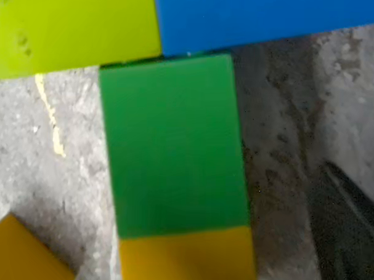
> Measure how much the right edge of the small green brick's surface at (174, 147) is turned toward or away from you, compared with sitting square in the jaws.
3° toward me.
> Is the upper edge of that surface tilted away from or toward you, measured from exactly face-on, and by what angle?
25° toward me.
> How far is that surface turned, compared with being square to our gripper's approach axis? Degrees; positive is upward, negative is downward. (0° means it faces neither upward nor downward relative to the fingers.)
24
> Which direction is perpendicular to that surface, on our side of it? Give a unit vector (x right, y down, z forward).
x=0.04, y=0.41, z=-0.91
